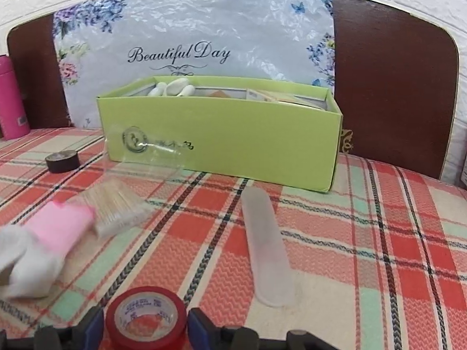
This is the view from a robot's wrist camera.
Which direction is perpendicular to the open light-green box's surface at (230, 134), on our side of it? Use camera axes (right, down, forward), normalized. x=-0.24, y=0.45, z=-0.86
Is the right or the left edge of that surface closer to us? the right edge
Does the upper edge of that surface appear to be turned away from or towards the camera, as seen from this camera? towards
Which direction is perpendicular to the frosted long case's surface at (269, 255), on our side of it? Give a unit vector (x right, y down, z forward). x=0.08, y=-0.85, z=-0.53
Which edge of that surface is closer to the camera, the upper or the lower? the lower edge
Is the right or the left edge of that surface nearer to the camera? the left edge
